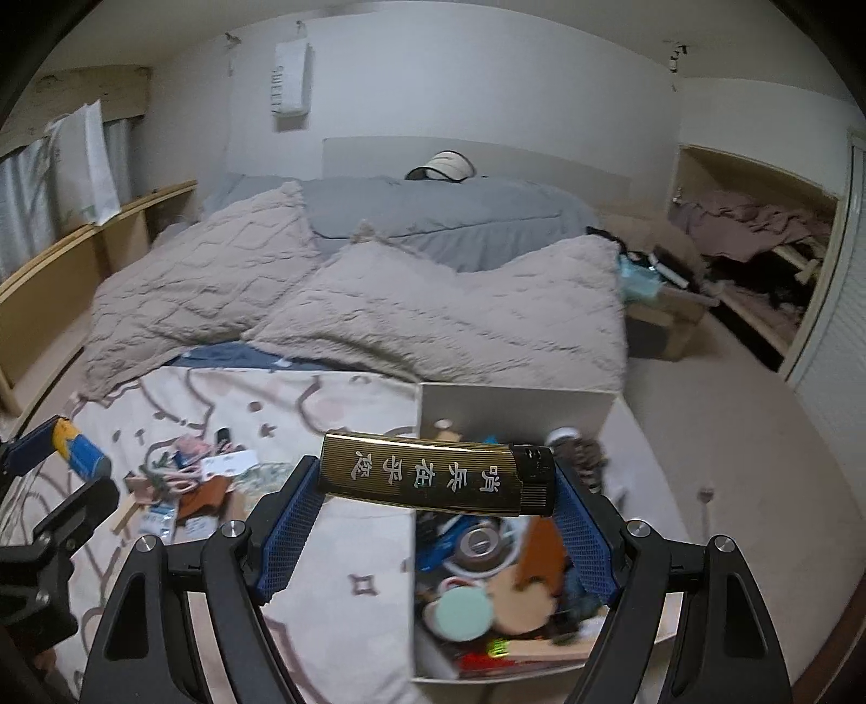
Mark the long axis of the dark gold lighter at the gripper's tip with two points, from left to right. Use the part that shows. 319,458 and 556,486
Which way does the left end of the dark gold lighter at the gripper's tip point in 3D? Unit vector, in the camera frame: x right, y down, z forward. [-0.99, -0.08, 0.13]
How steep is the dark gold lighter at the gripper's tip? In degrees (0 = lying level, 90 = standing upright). 5 degrees
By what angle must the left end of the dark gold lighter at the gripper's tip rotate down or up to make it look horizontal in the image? Turn it down by 7 degrees
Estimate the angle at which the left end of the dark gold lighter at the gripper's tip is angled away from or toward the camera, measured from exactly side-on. Away by 5 degrees
